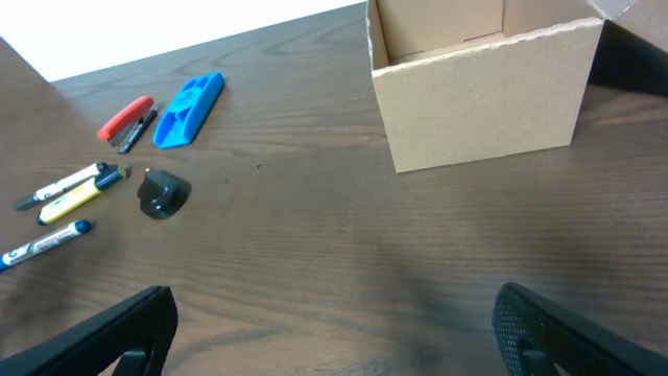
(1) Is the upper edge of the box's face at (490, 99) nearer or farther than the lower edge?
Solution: nearer
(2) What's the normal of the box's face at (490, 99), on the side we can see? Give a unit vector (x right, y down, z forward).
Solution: [-0.05, 0.78, -0.62]
